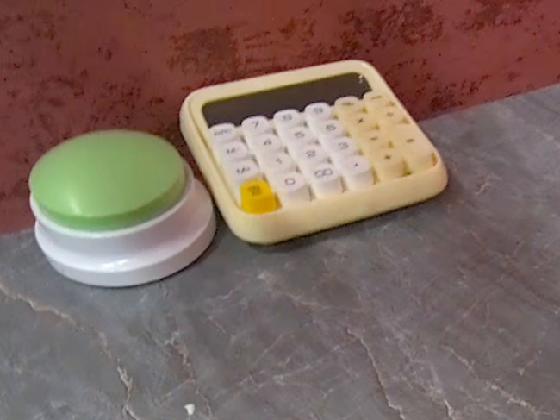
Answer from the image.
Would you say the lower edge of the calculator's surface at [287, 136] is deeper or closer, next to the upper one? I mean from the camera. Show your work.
Normal (right, down, forward): (-0.15, -0.83, -0.54)
Result: Closer.
